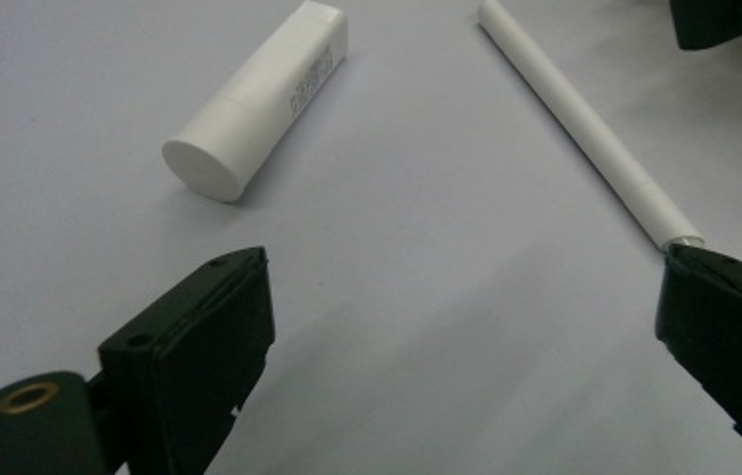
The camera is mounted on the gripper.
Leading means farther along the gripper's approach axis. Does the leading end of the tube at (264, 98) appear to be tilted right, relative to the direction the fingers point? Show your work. Ends: upper (340, 10); lower (189, 187)
Axis, lower to upper (right, down, forward): (0.36, -0.77, 0.52)
Fingers: (0.11, -0.30, 0.95)
Result: Yes
